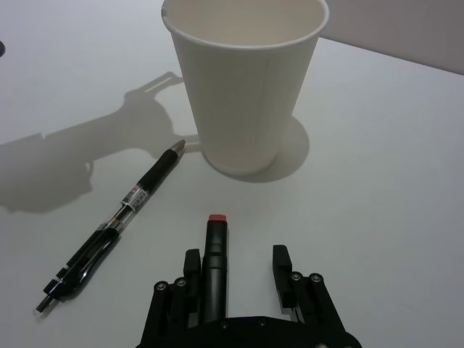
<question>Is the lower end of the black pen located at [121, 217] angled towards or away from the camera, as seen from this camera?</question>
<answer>towards the camera</answer>
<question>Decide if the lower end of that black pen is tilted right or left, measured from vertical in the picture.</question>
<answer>left</answer>
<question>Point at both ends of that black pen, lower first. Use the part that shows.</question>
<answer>[43, 314] and [184, 140]</answer>
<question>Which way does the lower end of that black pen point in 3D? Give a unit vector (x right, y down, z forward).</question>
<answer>(-0.45, 0.72, -0.52)</answer>
